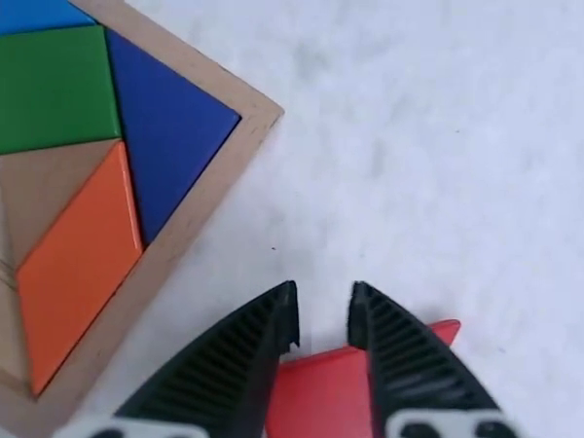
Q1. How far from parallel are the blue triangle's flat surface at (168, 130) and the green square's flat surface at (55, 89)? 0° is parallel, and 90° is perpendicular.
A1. 0°

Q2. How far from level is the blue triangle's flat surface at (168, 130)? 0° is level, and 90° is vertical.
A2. 3°

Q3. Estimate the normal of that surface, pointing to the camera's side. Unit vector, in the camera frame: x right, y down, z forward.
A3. [0.08, -0.05, -1.00]

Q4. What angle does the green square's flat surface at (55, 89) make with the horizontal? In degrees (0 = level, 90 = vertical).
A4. 3°

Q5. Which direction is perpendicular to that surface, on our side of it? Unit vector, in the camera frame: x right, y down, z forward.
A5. [0.08, -0.06, -1.00]

